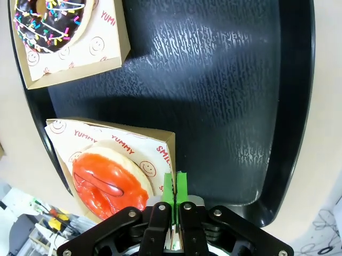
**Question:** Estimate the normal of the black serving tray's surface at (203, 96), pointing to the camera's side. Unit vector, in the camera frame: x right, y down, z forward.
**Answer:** x=-0.25, y=0.48, z=-0.84

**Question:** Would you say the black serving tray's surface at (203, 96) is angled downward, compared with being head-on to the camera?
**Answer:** yes

